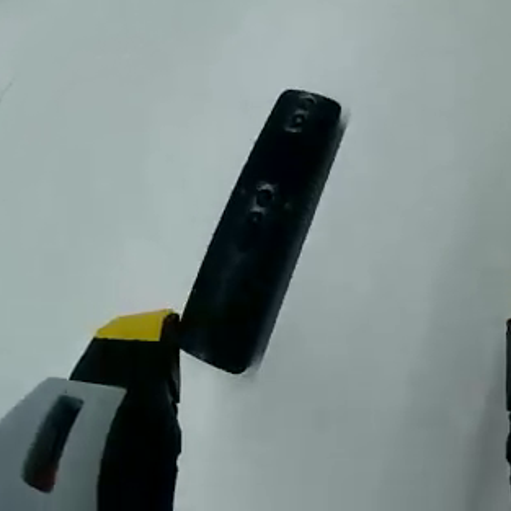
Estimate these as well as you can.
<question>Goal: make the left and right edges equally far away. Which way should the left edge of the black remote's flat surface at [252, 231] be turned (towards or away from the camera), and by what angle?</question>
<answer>Turn it towards the camera by 11 degrees.</answer>
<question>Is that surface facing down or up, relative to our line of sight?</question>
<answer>Up.</answer>
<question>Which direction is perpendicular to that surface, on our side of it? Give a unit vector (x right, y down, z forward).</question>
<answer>[-0.18, -0.17, -0.97]</answer>
